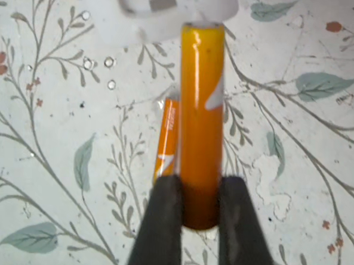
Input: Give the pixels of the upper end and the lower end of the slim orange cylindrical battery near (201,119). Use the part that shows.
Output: (205,24) and (197,229)
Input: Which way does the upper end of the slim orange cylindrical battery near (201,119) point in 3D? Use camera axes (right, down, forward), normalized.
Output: x=0.03, y=-0.93, z=-0.36
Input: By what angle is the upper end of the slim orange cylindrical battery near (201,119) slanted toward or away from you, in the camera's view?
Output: 20 degrees toward me.
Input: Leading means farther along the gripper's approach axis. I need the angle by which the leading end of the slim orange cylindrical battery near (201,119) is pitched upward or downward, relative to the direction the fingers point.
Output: 64 degrees upward.
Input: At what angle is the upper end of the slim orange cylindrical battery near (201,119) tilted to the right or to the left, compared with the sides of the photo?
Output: 2 degrees to the right.
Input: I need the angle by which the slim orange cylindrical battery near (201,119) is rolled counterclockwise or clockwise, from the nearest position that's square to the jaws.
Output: 3 degrees clockwise.
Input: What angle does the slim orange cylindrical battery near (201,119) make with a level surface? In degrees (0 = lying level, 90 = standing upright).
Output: 9 degrees.
